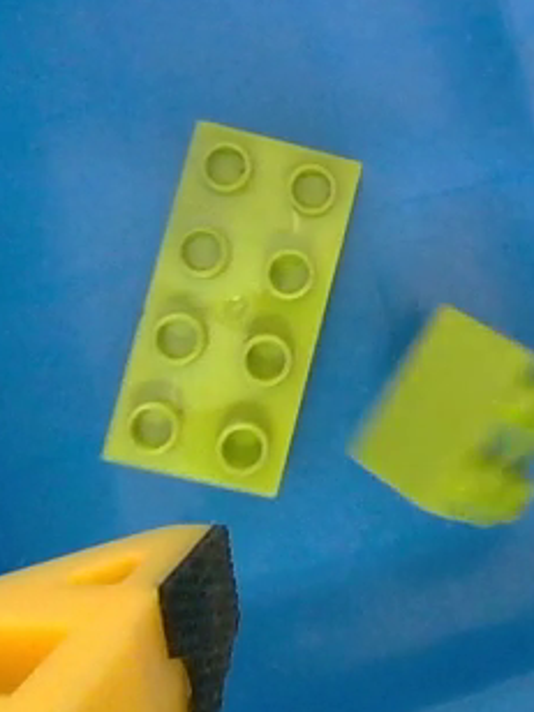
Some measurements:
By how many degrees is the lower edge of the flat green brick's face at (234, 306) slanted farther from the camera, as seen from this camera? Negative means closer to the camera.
3

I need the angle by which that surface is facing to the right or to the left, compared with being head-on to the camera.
3° left

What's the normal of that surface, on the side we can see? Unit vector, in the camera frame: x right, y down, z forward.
x=-0.01, y=0.10, z=-0.99

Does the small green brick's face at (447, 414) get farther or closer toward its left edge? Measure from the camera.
farther

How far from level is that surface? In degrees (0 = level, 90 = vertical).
31°

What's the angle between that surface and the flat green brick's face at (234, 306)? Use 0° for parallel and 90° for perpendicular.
33°

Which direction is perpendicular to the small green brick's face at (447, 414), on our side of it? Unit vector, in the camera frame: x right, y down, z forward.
x=-0.56, y=0.00, z=-0.83

